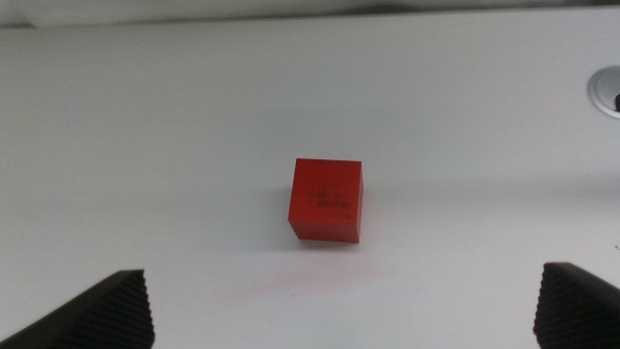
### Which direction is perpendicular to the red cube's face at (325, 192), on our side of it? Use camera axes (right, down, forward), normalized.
x=-0.11, y=-0.37, z=-0.92

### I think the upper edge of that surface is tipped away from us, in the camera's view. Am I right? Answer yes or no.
yes

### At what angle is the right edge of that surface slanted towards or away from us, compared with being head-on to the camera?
5° towards

